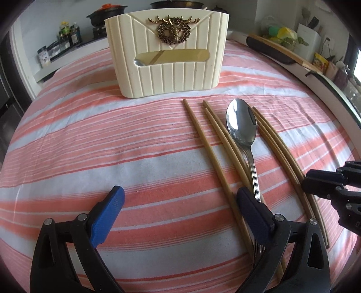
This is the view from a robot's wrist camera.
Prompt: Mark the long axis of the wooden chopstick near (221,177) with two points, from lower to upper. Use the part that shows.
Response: (252,256) and (183,99)

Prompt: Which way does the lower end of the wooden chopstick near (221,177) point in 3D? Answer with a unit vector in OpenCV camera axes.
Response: (0.28, 0.79, -0.55)

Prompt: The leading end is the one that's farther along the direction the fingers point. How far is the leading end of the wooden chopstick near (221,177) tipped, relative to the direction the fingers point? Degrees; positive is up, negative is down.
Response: 40

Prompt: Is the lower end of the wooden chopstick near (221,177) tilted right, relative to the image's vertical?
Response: Yep.

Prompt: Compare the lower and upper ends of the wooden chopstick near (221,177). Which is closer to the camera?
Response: The lower end.

